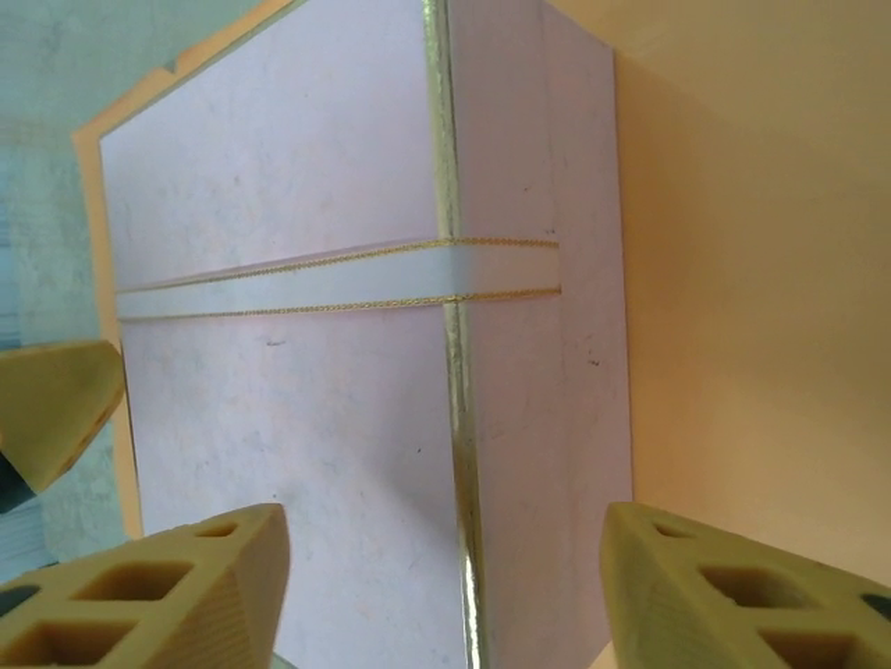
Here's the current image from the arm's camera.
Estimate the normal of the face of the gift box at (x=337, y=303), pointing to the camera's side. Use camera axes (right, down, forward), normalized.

[-0.66, 0.11, -0.75]

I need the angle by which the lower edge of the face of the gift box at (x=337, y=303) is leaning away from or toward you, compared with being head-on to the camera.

6 degrees away from me

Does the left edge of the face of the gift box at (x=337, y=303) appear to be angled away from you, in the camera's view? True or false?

true

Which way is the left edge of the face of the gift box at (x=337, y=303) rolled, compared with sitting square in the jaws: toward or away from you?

away from me

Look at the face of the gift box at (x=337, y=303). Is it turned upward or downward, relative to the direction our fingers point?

upward

